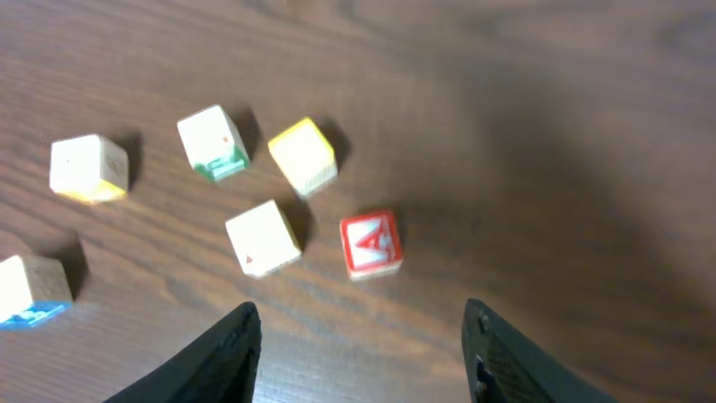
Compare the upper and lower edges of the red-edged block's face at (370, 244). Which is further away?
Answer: the upper edge
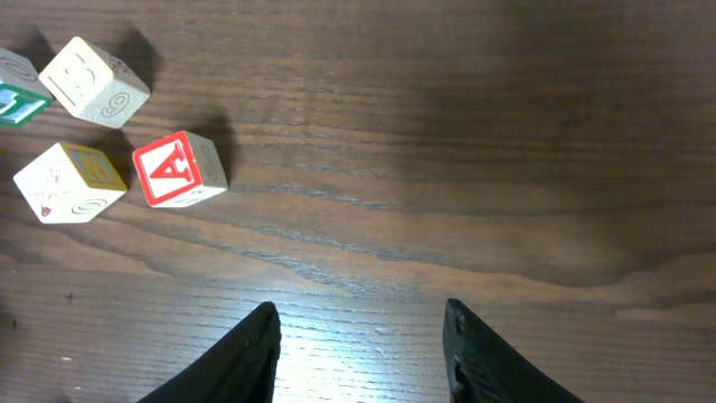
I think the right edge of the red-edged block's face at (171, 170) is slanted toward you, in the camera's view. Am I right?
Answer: yes
